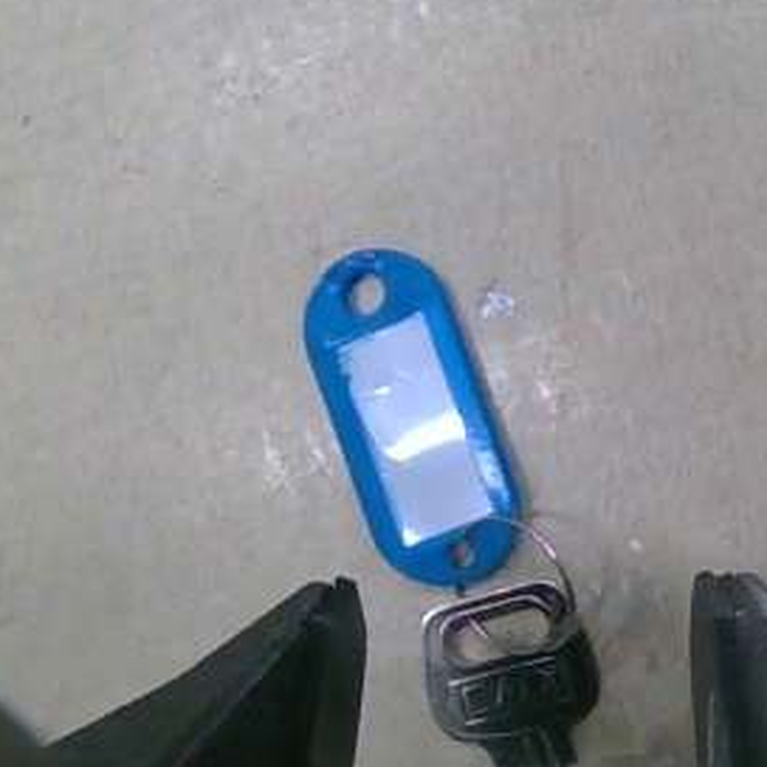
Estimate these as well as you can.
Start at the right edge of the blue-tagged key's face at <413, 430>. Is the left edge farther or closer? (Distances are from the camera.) Farther
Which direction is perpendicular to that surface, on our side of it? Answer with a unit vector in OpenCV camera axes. x=-0.40, y=-0.04, z=-0.92
